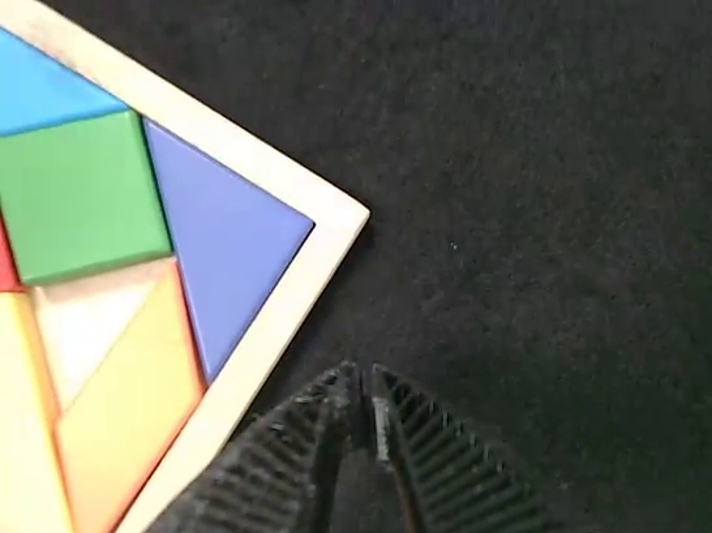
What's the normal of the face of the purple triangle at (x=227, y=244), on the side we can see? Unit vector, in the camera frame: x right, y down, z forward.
[-0.03, -0.08, -1.00]

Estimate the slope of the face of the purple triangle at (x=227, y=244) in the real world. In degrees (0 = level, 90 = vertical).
3 degrees

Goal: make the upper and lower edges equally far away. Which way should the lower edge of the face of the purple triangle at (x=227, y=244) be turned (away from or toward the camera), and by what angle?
Turn it 7 degrees away from the camera

